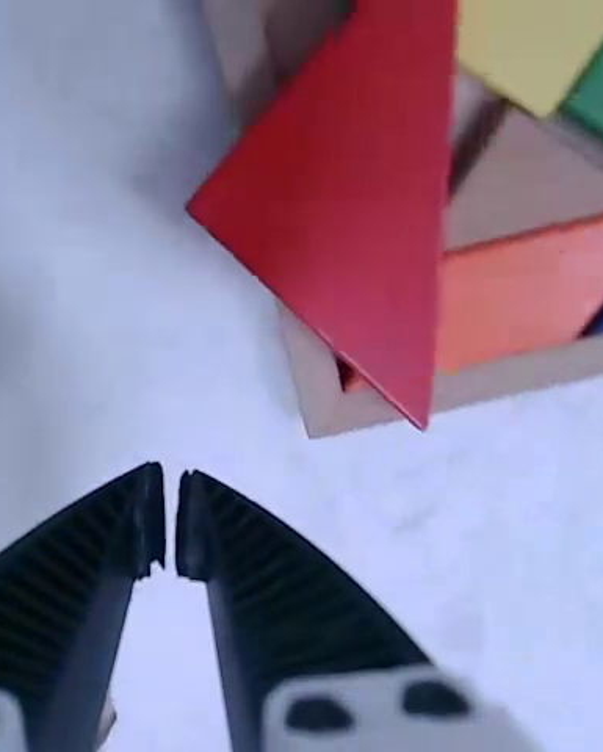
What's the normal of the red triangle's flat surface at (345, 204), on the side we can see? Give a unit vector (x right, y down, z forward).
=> (0.11, 0.38, -0.92)
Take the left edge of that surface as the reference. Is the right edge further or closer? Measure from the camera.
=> further
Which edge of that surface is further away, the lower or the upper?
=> lower
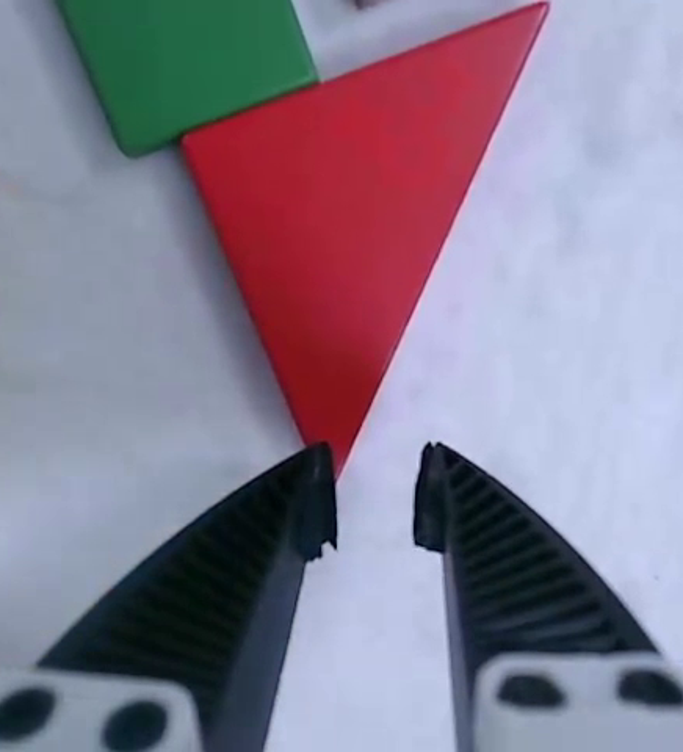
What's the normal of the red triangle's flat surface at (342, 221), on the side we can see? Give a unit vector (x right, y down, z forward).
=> (0.07, 0.18, -0.98)
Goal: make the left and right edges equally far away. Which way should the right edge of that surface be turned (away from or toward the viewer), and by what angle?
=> turn it 4 degrees toward the viewer
